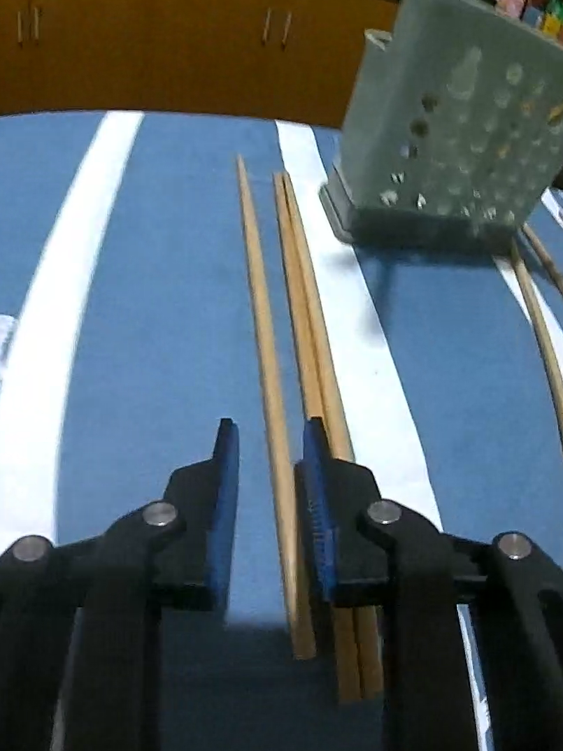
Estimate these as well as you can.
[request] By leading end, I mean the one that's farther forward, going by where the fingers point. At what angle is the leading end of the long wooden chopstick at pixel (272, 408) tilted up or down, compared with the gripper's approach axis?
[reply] 36° up.
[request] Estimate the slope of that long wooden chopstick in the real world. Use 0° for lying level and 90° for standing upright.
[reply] 0°.
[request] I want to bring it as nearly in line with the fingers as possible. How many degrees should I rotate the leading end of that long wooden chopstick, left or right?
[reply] Turn it 7° right.
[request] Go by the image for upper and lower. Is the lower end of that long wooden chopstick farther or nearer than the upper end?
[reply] Nearer.
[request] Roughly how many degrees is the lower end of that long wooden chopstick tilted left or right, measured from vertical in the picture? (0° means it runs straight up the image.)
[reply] 7° right.
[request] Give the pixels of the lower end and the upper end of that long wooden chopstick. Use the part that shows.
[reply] (304, 658) and (243, 155)
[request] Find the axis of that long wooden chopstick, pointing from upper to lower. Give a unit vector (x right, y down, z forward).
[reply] [0.12, 0.84, -0.53]
